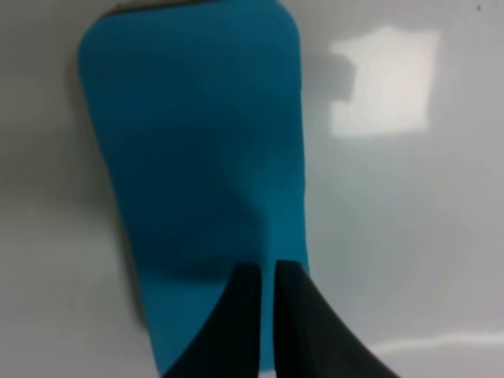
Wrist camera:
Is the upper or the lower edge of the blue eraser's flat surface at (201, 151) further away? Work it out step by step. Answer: Normal (right, down, forward): [0.09, 0.43, -0.90]
Result: the lower edge
